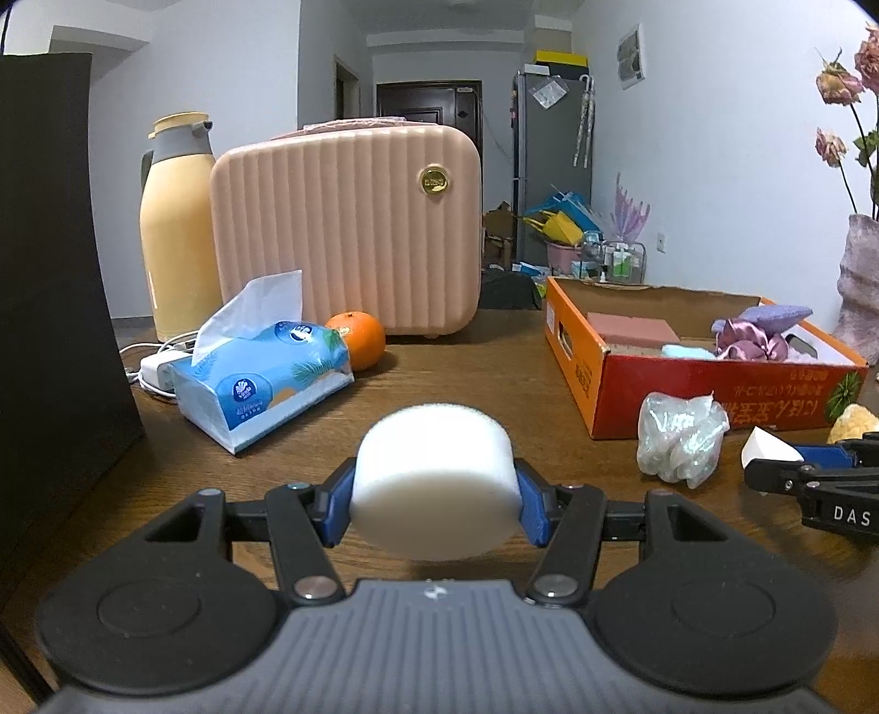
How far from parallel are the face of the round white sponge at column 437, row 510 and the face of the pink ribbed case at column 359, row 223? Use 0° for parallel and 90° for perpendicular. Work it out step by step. Normal (right, down, forward): (0.03, 0.47, -0.88)
Other normal: (-0.02, 0.41, -0.91)
Result: 5 degrees.
